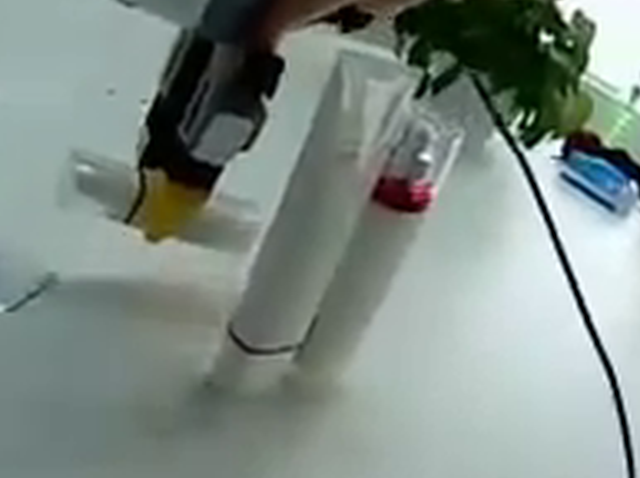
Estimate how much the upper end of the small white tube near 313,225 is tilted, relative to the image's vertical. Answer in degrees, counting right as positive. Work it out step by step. Ends: upper 385,54; lower 235,393
Result: 24
